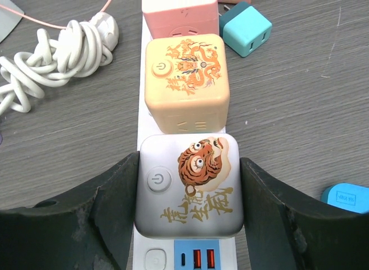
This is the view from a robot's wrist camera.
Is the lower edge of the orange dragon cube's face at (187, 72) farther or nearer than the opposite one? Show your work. Normal (right, down, forward): [-0.13, -0.31, -0.94]
Result: nearer
